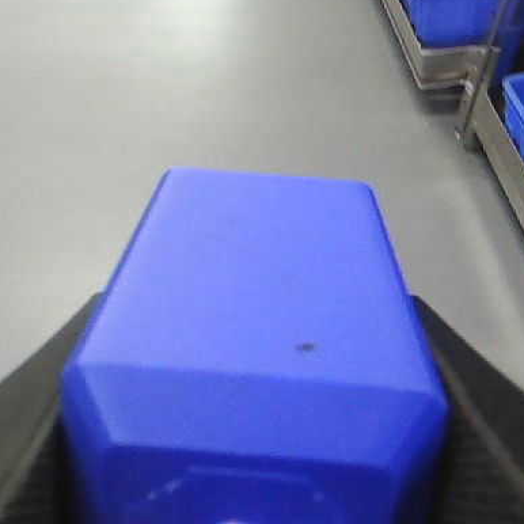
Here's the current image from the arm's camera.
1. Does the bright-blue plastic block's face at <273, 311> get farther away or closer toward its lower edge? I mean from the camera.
Closer.
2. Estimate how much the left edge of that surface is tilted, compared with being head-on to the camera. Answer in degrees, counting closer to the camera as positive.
6
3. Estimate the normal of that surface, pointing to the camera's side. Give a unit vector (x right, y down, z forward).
[0.06, -0.82, -0.57]
